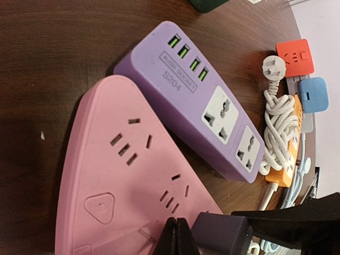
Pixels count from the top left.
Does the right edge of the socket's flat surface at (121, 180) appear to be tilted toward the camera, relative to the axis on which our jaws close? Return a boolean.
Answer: False
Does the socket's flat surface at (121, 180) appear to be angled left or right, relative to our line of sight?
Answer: Right
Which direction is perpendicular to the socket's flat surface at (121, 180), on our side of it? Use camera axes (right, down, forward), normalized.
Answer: [0.65, -0.12, -0.75]
